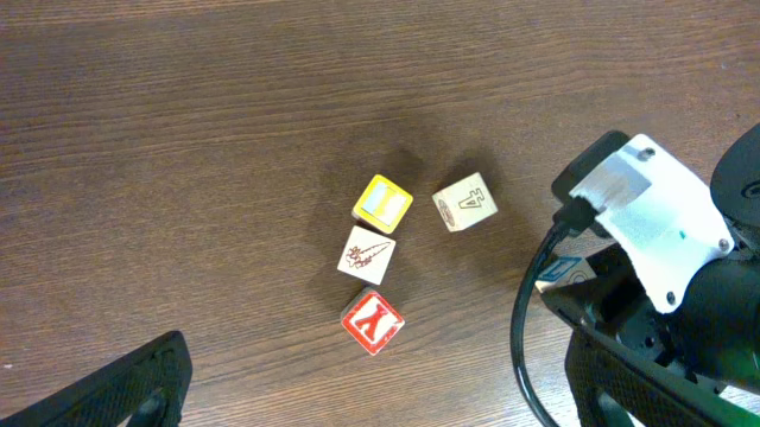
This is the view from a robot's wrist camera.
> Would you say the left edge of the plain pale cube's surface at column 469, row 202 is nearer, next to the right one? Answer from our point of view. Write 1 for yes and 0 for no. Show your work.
Normal (right, down, forward): x=0.09, y=-0.07, z=-0.99
Result: 1
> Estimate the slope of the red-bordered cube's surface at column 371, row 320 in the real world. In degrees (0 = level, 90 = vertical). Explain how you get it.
Normal (right, down, forward): x=0.09, y=-0.09, z=-0.99
Up: x=0.11, y=-0.10, z=-0.99
Result: 1 degree
